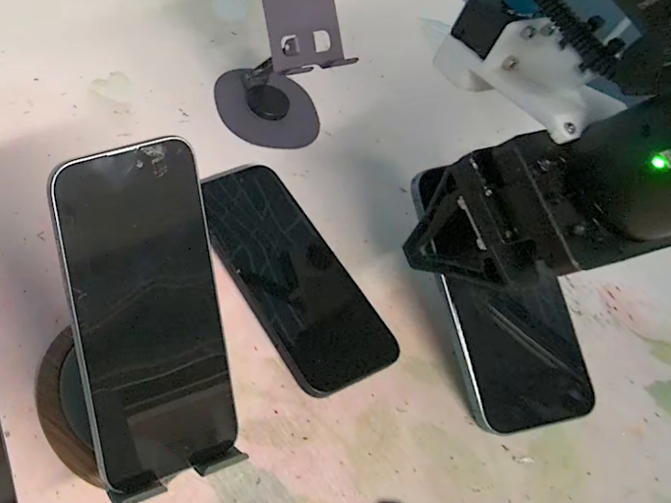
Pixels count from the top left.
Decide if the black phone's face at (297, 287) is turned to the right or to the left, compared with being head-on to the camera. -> right
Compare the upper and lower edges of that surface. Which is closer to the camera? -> lower
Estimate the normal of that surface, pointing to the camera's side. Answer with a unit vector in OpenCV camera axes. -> x=0.42, y=-0.52, z=-0.74
